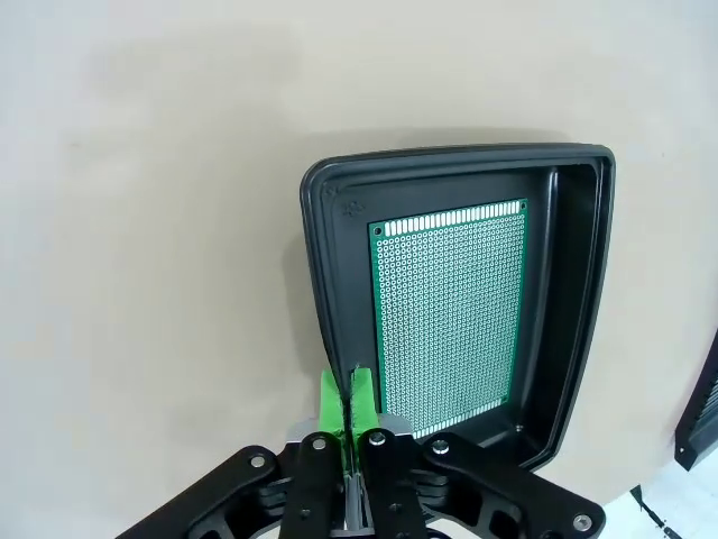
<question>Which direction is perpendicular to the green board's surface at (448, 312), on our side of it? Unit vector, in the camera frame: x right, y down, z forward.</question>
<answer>(0.29, 0.35, -0.89)</answer>
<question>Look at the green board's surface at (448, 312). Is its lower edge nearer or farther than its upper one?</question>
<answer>Farther</answer>
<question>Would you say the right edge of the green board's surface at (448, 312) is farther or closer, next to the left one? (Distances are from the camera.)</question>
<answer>Farther</answer>
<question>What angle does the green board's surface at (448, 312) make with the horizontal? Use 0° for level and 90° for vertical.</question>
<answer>3°</answer>
